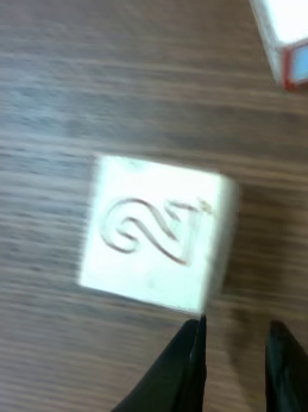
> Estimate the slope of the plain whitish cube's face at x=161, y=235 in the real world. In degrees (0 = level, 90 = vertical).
2 deg
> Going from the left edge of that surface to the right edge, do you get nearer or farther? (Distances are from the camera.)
nearer
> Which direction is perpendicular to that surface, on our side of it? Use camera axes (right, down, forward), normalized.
[-0.34, 0.01, -0.94]
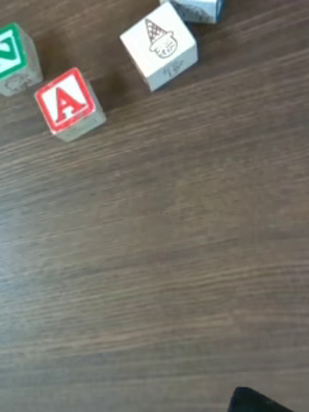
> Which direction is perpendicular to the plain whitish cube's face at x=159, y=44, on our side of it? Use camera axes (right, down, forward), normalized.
[-0.10, -0.01, -1.00]
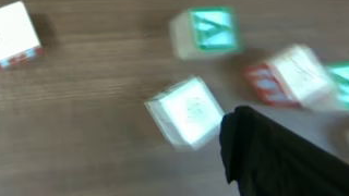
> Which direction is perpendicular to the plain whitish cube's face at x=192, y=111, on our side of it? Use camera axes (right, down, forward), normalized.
[0.37, -0.09, -0.93]
